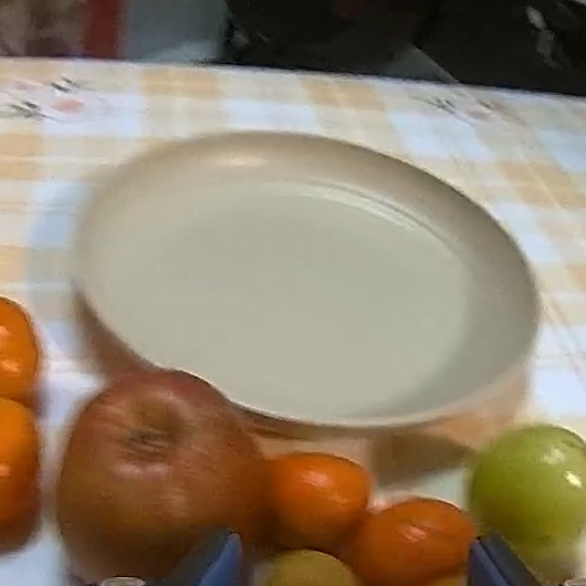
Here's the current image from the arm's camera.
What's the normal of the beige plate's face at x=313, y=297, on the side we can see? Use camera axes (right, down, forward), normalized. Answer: (0.18, -0.74, -0.64)
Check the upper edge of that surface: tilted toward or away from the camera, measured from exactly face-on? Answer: away from the camera
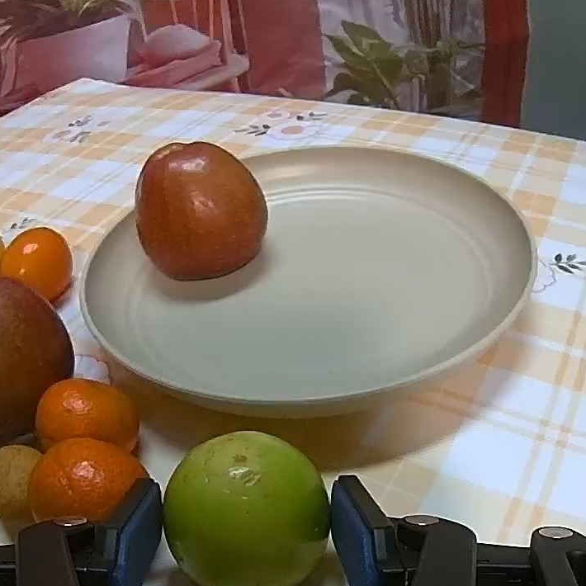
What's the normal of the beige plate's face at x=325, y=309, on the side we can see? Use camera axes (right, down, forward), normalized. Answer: (-0.11, -0.78, -0.61)
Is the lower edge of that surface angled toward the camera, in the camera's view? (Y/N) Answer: Y
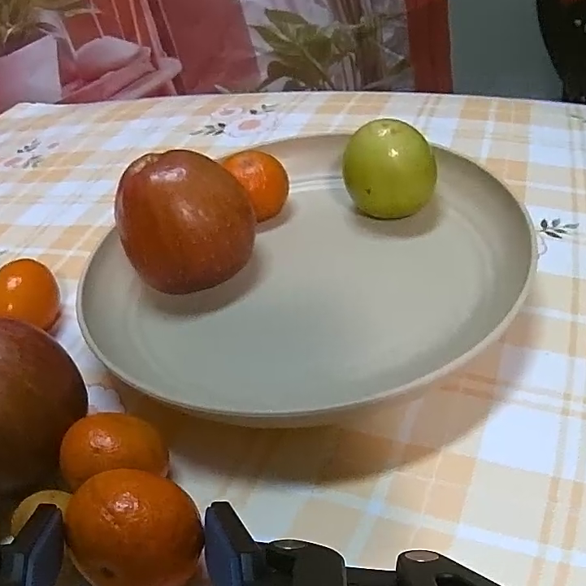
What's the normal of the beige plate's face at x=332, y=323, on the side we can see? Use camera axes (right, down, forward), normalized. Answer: (-0.16, -0.76, -0.63)
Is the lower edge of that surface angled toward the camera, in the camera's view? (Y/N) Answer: Y
